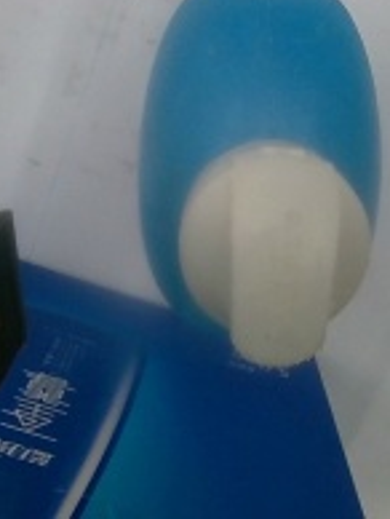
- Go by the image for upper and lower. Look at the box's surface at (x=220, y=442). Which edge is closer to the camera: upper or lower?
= Lower.
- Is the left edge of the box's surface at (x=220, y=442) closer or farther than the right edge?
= Closer.
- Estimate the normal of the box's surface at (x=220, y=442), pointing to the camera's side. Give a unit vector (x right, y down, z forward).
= x=0.32, y=-0.88, z=-0.35
